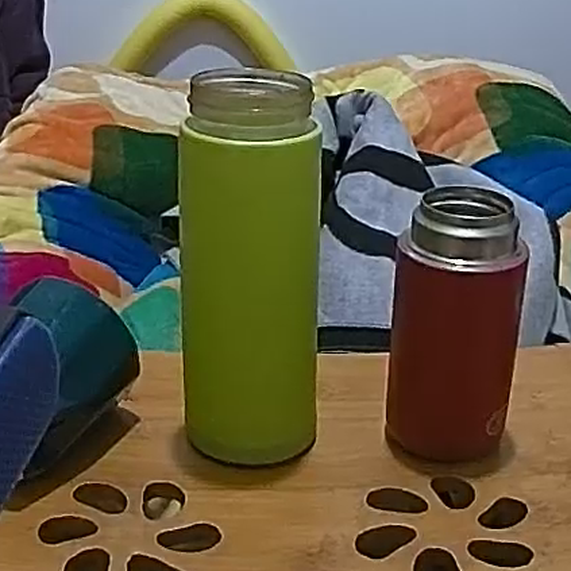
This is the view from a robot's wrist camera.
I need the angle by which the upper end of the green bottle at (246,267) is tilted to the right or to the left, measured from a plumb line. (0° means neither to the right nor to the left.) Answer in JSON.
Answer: {"direction": "right", "degrees": 1}
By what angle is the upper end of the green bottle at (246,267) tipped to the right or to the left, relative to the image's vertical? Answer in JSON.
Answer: {"direction": "right", "degrees": 2}
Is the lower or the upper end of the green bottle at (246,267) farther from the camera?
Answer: Lower.
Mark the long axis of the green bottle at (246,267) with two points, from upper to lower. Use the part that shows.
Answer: (255,69) and (244,464)
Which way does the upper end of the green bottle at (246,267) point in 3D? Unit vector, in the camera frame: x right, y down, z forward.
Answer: [0.05, -0.90, -0.42]
